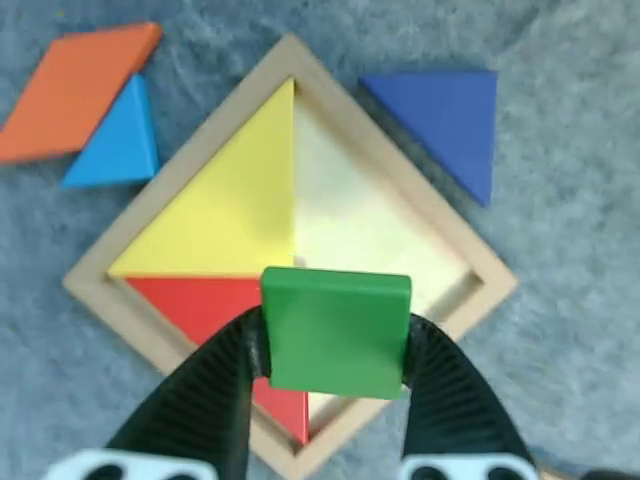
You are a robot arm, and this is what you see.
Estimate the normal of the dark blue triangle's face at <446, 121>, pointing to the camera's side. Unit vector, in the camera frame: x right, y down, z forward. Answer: [0.00, 0.18, -0.98]
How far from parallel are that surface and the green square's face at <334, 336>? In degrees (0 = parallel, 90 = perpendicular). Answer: 20°
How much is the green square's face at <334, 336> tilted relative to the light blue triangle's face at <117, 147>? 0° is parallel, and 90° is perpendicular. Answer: 22°
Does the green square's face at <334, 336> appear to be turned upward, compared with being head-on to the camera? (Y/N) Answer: N
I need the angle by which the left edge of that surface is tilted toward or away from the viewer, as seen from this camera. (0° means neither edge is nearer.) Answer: Away by 8°
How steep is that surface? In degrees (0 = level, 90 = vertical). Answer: 21°
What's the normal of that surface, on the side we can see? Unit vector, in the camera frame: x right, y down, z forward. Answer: [-0.13, 0.49, -0.86]
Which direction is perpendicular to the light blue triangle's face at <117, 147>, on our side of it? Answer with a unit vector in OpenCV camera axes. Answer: [0.01, 0.16, -0.99]
